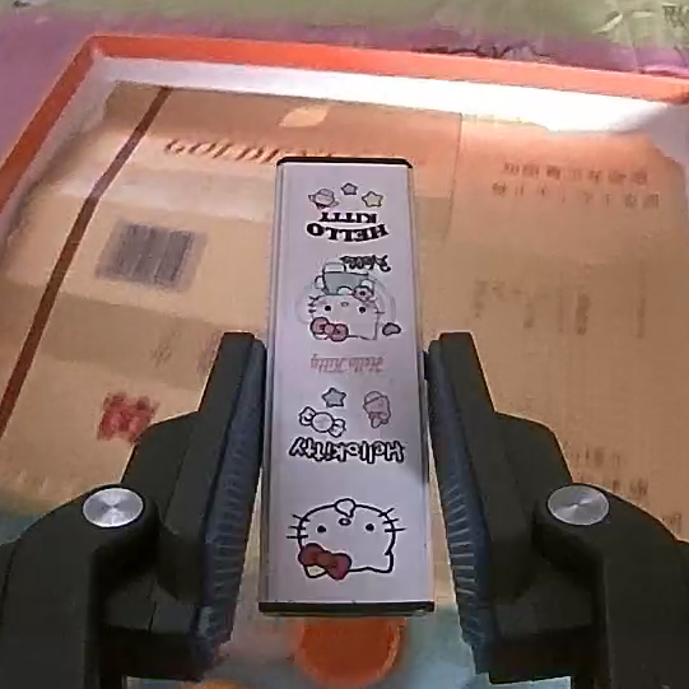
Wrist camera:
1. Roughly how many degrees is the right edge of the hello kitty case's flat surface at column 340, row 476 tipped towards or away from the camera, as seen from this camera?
1 deg away
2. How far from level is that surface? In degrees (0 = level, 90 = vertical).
6 deg
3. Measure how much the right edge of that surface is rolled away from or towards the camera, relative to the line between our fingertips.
2 deg away
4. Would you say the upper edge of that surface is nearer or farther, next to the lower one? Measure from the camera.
farther
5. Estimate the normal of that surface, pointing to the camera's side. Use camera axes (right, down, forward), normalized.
[0.03, -0.47, -0.88]
